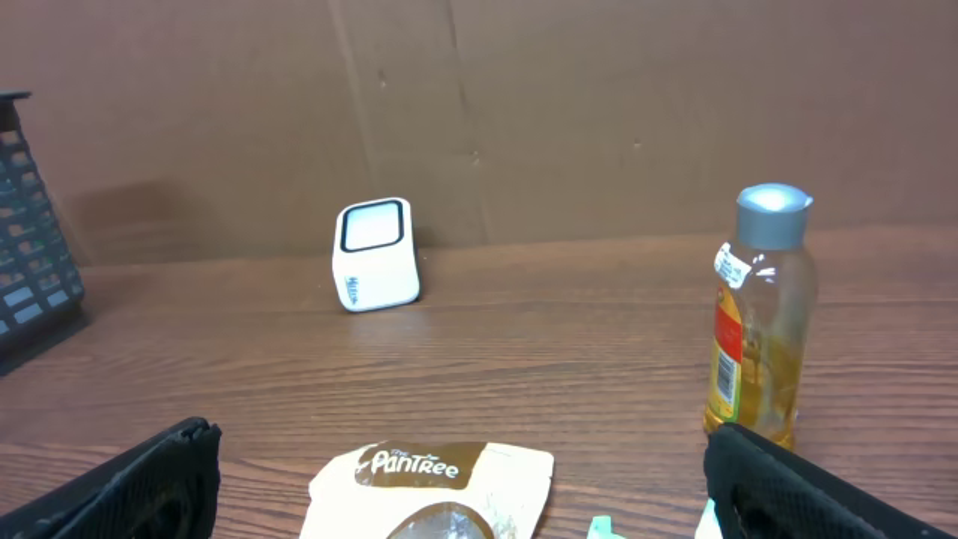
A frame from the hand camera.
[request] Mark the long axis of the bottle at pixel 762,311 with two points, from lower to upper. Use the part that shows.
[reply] 752,440 and 770,184
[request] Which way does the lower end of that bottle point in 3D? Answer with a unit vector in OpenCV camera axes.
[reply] x=0.14, y=0.93, z=0.34
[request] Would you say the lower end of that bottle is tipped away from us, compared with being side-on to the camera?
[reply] Yes.
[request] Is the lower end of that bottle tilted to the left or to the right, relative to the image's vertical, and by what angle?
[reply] 4° left.
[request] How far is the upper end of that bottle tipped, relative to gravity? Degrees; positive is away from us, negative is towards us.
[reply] 5
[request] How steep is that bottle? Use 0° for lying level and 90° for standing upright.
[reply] 84°.
